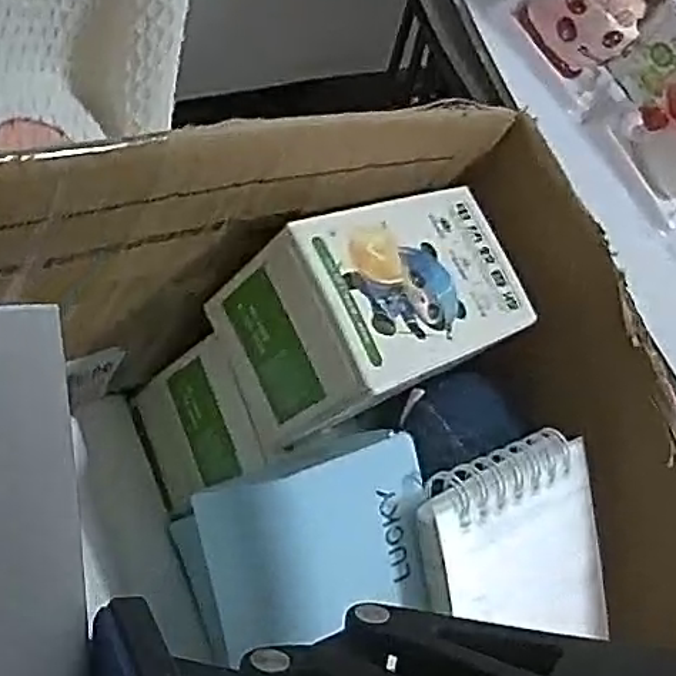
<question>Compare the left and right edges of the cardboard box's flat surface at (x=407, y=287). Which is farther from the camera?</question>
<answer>the right edge</answer>
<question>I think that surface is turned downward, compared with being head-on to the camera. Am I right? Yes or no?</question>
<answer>no</answer>
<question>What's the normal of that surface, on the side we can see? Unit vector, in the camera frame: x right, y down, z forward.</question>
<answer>(0.59, -0.40, -0.71)</answer>
